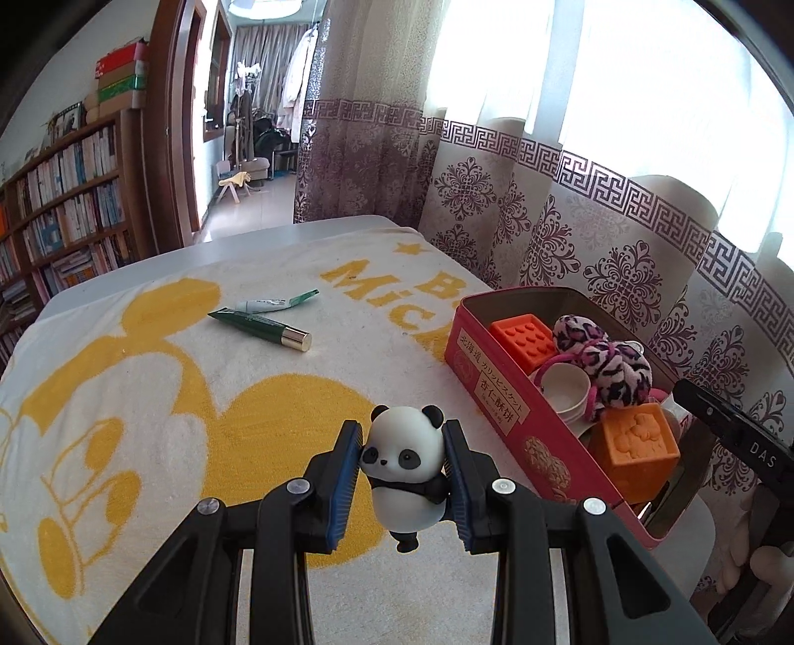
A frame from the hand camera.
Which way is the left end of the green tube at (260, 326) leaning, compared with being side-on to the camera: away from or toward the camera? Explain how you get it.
Ends: left (210, 309); right (311, 344)
Axis, right to left (right, down, forward): [-0.94, -0.26, 0.24]
Result: away
